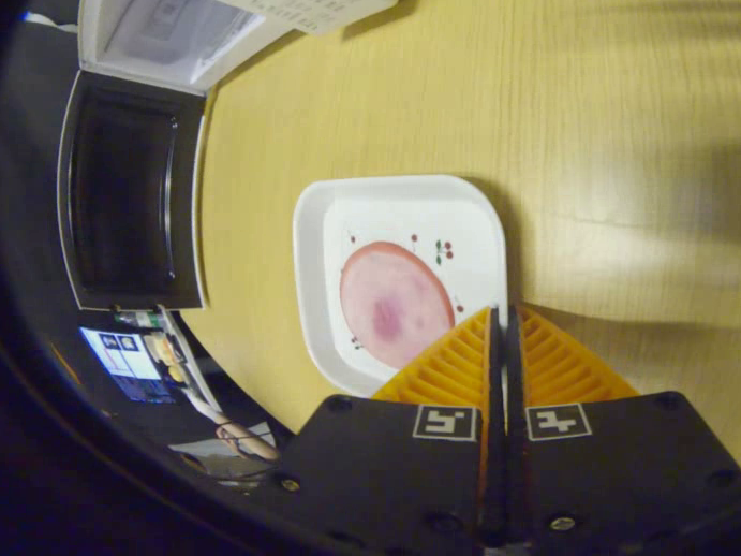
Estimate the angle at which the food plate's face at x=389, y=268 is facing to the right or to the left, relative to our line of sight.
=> left by 42°
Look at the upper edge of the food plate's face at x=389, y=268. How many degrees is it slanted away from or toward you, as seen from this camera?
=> toward by 12°
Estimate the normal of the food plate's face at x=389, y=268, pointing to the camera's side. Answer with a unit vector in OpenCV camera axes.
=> (-0.70, 0.17, -0.69)
